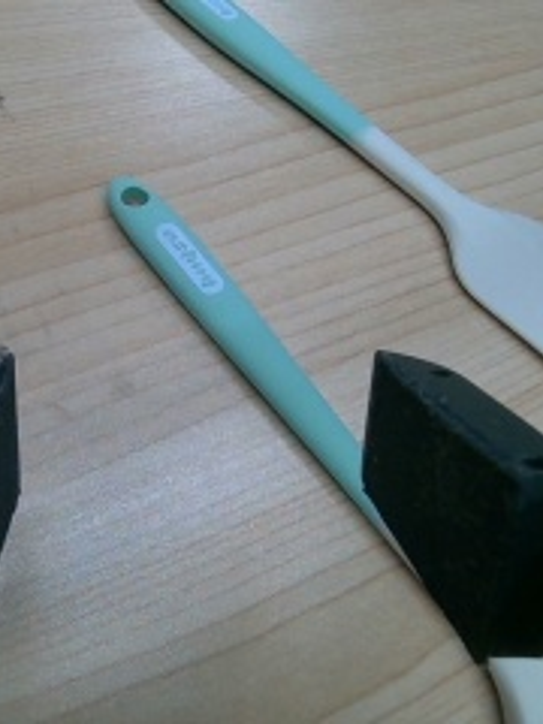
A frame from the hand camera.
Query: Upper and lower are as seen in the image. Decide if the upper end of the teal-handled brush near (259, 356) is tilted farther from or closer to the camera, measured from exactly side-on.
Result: Farther
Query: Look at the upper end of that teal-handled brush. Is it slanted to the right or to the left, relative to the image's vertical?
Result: Left
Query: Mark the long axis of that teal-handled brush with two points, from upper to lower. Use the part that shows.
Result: (117, 179) and (412, 549)
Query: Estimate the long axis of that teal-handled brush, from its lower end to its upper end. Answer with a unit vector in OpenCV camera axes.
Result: x=-0.61, y=-0.78, z=0.16
